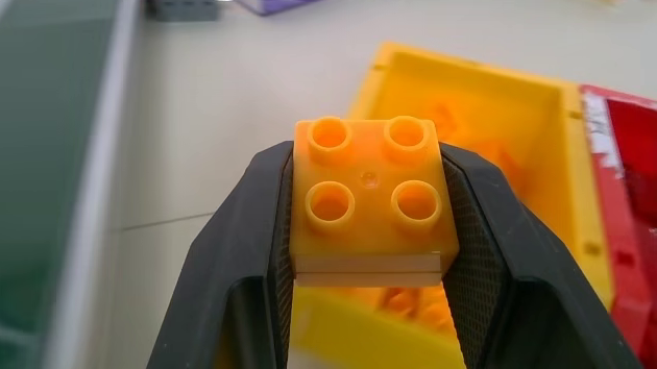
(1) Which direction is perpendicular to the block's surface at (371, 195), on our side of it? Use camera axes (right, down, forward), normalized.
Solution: [-0.06, -0.48, -0.88]
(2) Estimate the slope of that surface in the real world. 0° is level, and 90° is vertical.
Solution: 14°
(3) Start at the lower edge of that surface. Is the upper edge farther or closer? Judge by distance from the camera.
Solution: farther
